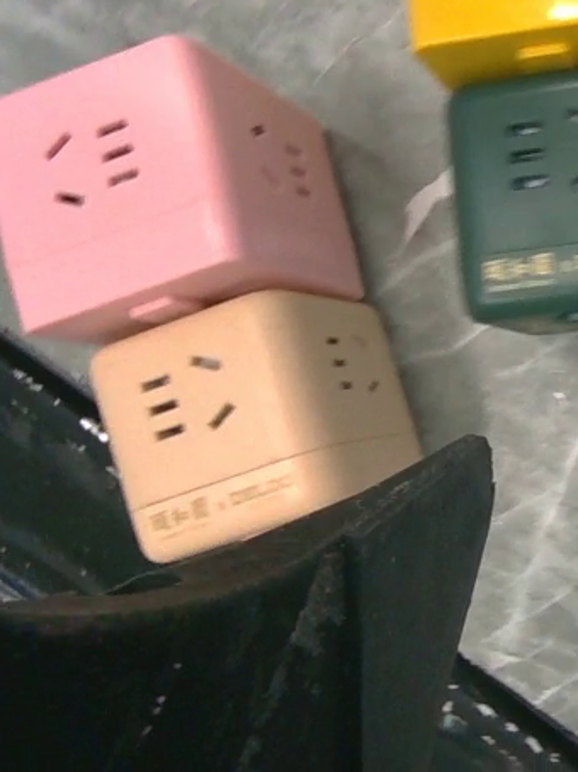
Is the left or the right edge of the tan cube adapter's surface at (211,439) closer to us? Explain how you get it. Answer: Normal (right, down, forward): (-0.54, 0.01, -0.84)
Result: right
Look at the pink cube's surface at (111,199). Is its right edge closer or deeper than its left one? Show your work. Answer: Normal (right, down, forward): (-0.52, -0.02, -0.85)
Result: closer
